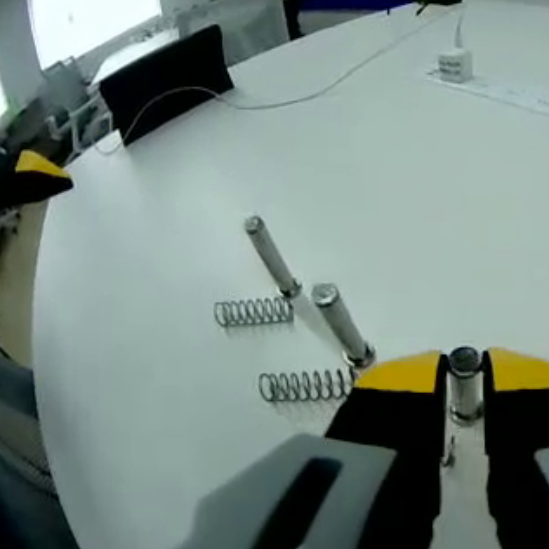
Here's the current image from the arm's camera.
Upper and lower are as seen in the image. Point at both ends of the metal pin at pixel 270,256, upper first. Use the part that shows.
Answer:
248,217 and 294,295
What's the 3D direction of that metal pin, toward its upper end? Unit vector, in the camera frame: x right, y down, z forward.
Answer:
[-0.40, -0.62, -0.67]
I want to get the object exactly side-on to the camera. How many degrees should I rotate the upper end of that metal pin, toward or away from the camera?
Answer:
Turn it 40° away from the camera.
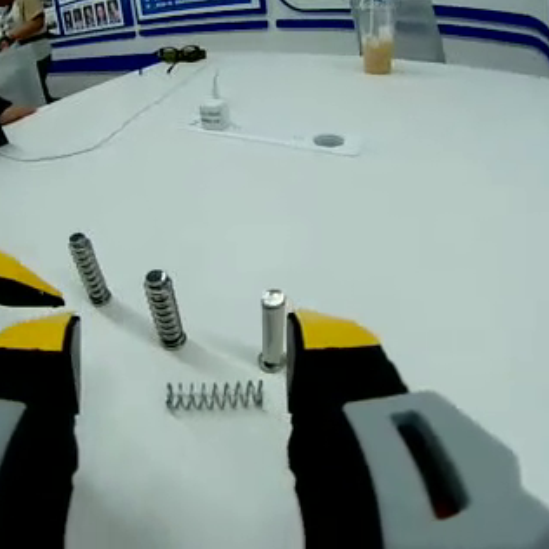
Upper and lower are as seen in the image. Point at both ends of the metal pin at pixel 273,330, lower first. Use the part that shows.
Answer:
273,370 and 272,289
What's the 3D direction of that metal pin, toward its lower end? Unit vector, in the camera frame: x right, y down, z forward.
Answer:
[0.03, 0.73, 0.68]
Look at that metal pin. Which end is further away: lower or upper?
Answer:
Lower.
